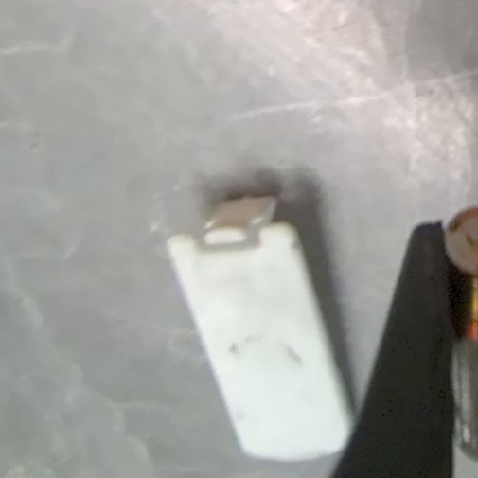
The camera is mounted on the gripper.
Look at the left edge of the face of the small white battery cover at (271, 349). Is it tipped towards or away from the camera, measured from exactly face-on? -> Away.
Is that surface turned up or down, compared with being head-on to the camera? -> Down.
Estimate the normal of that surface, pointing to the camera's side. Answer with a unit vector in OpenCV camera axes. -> x=-0.30, y=0.71, z=-0.64
